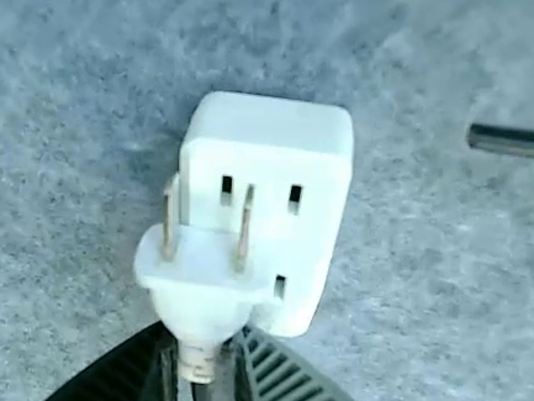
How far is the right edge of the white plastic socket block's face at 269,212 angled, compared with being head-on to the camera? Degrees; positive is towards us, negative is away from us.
5

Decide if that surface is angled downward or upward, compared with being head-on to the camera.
down

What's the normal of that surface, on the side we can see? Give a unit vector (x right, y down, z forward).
x=-0.07, y=0.56, z=-0.83

